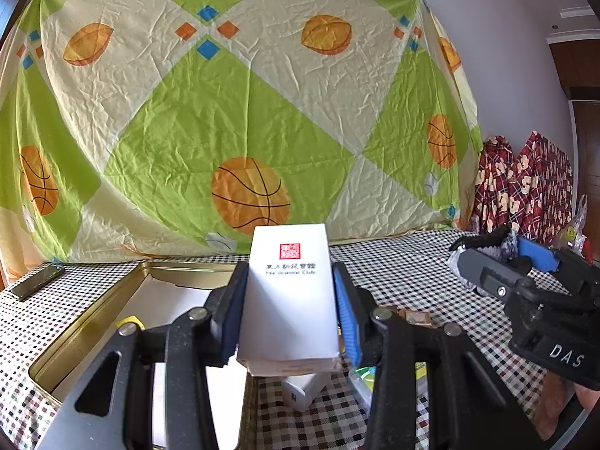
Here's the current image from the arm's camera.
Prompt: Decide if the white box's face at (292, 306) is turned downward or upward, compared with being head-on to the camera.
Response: Up.

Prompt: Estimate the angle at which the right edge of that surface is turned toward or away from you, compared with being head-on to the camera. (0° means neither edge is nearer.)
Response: 2° toward.

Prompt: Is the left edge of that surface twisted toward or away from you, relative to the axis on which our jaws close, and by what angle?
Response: 3° away.

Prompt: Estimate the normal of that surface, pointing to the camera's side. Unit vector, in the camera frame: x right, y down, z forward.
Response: (-0.01, -0.72, -0.70)

